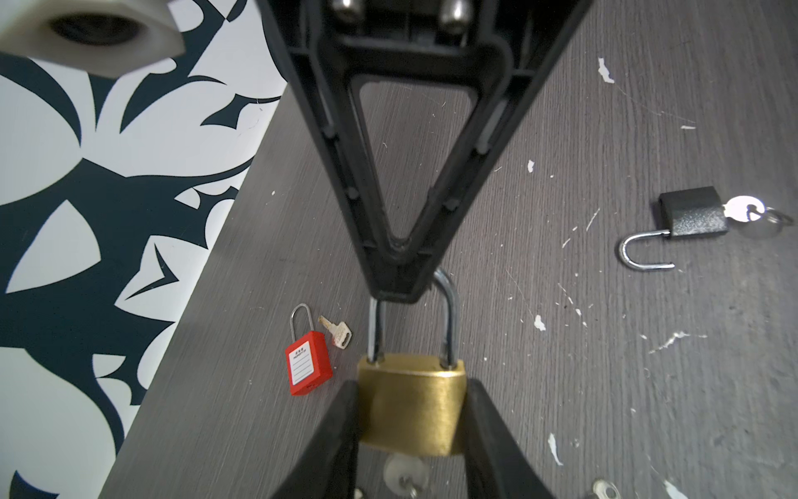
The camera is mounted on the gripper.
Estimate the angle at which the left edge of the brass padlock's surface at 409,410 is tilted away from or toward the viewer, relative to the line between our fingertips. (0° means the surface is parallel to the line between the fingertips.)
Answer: away from the viewer by 6°
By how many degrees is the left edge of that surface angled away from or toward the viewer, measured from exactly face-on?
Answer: away from the viewer by 6°
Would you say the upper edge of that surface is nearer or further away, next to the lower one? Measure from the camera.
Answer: nearer
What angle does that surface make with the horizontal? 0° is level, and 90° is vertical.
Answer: 35°
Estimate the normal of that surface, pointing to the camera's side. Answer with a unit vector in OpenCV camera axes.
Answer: [-0.12, 0.10, -0.99]
